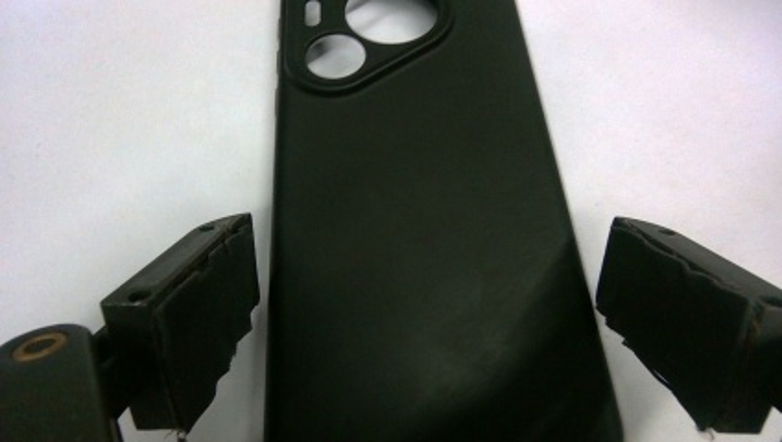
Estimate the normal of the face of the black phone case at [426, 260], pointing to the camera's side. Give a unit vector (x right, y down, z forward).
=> (0.02, -0.35, -0.94)
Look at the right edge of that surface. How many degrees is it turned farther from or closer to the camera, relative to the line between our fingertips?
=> 1° farther
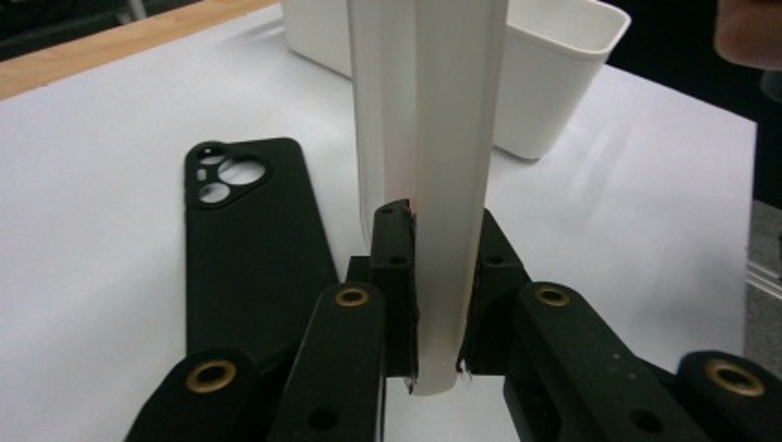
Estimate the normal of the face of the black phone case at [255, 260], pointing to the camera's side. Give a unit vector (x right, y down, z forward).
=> (0.13, -0.65, -0.75)
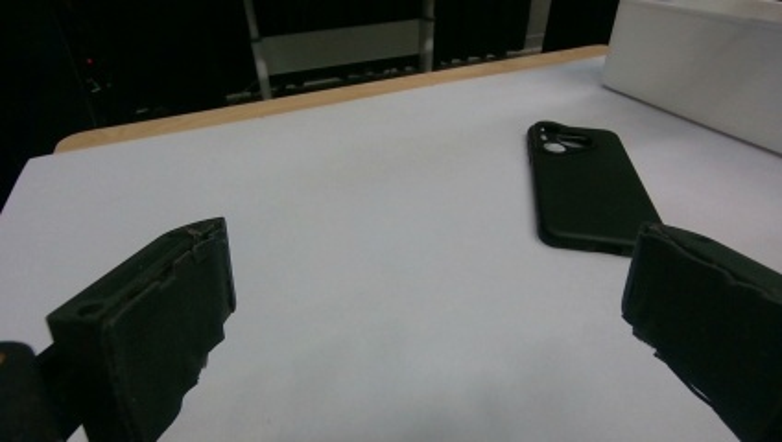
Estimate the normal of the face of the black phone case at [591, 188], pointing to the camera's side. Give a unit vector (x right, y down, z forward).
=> (0.00, -0.78, -0.63)
